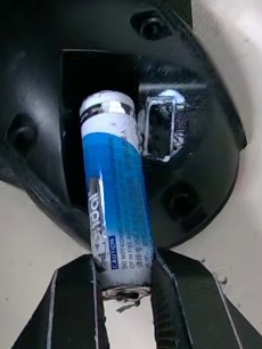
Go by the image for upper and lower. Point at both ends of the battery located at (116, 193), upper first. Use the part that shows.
(103, 91) and (128, 291)
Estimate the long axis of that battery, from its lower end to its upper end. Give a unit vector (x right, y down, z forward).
(-0.13, -0.86, 0.50)
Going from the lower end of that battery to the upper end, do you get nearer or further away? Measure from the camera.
further away
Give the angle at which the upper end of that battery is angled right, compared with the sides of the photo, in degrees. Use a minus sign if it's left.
-7
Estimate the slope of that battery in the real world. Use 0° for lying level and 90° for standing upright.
15 degrees
